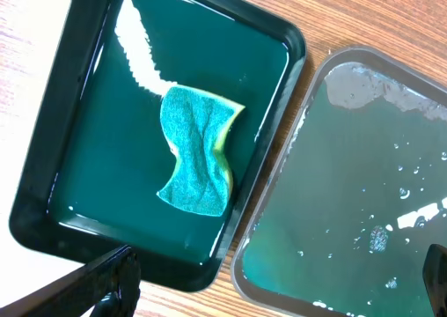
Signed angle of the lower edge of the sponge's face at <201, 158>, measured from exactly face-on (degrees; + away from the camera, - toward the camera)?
11

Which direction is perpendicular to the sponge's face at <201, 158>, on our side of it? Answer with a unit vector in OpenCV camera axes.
x=-0.01, y=0.20, z=-0.98

